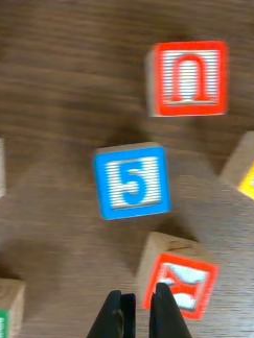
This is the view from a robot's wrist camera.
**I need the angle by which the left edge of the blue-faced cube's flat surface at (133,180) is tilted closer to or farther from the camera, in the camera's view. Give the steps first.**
Normal (right, down, forward): [0.05, 0.15, -0.99]
Result: 4° closer

